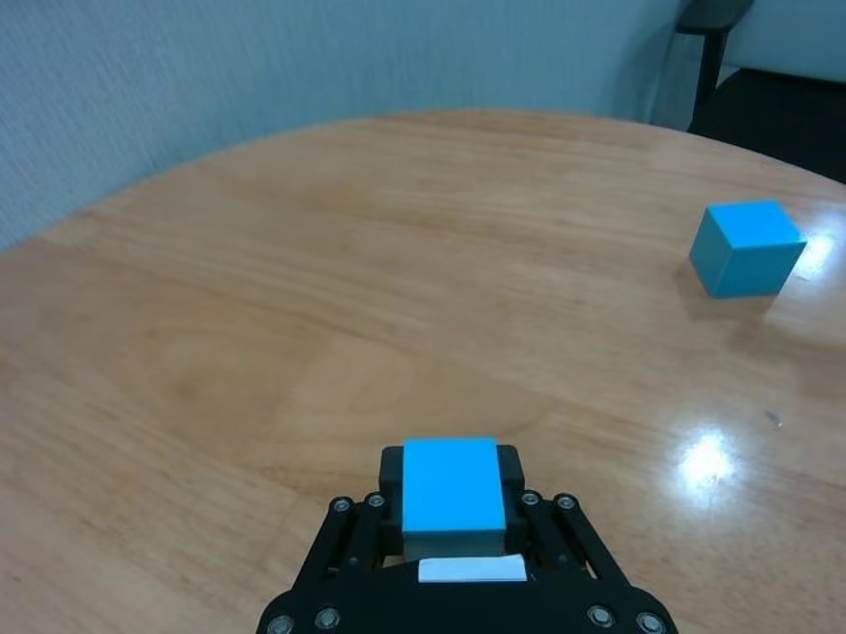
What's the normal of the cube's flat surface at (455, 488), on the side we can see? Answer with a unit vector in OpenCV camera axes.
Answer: [-0.07, -0.83, -0.55]
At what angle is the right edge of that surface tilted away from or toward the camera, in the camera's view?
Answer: 2 degrees toward.
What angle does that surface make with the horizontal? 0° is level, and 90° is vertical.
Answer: 13 degrees.
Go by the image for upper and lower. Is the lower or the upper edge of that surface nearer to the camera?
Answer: Lower.
